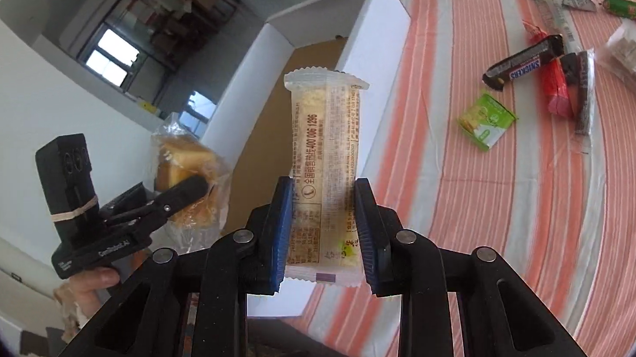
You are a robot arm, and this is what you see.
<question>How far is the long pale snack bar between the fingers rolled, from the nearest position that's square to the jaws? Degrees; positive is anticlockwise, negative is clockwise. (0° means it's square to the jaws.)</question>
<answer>-3</answer>
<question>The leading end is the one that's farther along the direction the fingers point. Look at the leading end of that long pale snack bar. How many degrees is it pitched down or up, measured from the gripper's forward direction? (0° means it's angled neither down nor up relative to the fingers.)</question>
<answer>71 degrees up.</answer>
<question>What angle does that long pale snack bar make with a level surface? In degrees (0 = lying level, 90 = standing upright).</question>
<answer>24 degrees.</answer>
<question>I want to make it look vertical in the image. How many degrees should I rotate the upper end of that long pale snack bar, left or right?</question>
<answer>Turn it 4 degrees left.</answer>
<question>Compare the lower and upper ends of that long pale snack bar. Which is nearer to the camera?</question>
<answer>Upper.</answer>
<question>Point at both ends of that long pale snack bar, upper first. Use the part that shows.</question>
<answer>(332, 68) and (318, 284)</answer>
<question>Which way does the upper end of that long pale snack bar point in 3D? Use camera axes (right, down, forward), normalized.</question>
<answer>x=0.06, y=-0.98, z=-0.17</answer>
